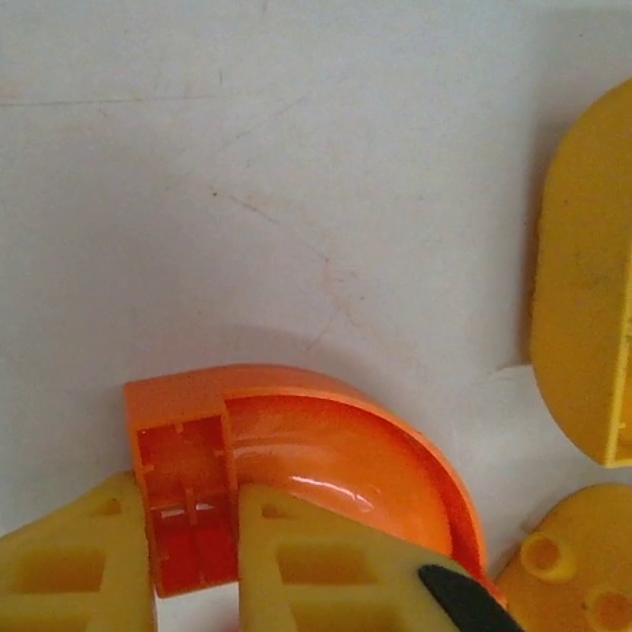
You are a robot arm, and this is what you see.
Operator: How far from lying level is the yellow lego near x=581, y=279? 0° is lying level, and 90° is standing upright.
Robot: 6°
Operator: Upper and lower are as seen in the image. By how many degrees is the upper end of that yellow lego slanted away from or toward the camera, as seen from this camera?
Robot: toward by 5°
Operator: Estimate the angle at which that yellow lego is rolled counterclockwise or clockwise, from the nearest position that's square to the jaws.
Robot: counterclockwise by 3°
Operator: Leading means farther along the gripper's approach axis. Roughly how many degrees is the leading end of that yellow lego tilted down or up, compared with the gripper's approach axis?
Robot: up by 71°
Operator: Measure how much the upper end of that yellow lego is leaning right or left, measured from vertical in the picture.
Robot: 0°
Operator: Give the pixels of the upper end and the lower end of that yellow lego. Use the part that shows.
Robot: x=582, y=90 and x=579, y=462
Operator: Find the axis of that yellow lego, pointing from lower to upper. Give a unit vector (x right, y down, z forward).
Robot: x=-0.04, y=-0.99, z=-0.13
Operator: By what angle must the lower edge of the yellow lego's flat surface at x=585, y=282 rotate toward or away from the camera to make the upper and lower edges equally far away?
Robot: turn it toward the camera by 5°
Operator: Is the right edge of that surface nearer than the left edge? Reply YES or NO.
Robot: YES
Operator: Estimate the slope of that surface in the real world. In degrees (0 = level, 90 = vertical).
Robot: 90°
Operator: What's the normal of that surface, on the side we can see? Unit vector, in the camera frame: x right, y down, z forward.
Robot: x=-0.93, y=0.09, z=-0.37
